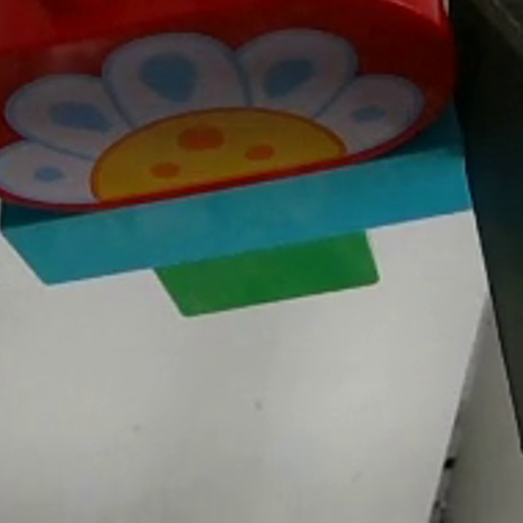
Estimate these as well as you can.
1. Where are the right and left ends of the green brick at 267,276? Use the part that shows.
374,256 and 160,296
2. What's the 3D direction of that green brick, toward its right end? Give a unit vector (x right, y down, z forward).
x=0.97, y=-0.18, z=-0.16
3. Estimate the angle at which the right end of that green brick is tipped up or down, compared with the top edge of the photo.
up by 11 degrees
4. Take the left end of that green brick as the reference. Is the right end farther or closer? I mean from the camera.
closer
